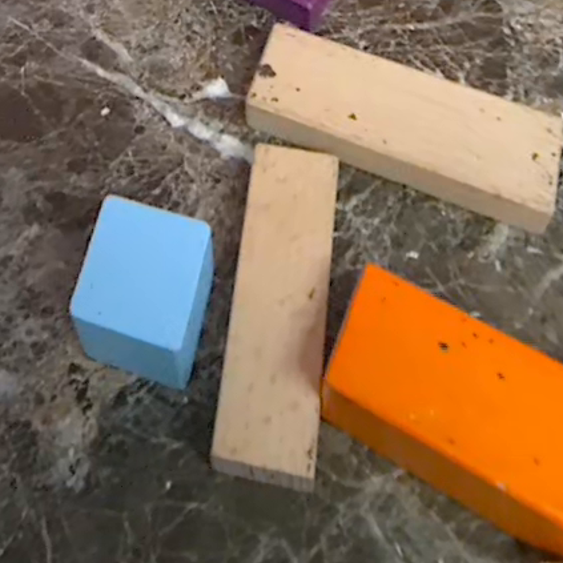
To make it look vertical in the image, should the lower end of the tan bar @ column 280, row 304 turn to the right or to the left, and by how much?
turn it 5 degrees to the right
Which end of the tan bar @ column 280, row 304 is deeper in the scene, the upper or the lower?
the upper end
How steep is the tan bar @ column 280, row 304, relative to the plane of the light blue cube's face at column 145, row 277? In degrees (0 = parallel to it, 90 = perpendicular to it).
2 degrees
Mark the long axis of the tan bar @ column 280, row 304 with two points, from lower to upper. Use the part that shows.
column 266, row 484 and column 293, row 147
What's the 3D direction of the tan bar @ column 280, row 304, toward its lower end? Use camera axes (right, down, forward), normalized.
[-0.11, 0.93, -0.35]
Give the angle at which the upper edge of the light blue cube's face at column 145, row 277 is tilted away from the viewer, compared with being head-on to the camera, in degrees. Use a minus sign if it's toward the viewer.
19
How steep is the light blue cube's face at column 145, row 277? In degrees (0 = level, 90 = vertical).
1 degree
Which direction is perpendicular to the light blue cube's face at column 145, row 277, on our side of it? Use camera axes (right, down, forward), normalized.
[0.03, -0.32, -0.95]
